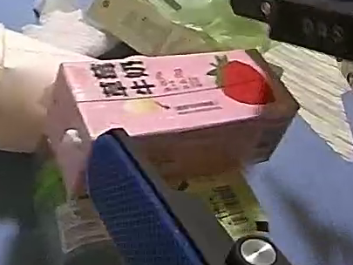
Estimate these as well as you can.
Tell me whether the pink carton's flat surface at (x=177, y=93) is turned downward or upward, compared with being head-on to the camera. Upward
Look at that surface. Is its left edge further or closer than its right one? Closer
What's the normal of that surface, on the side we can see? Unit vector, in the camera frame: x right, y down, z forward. x=0.35, y=-0.65, z=-0.68
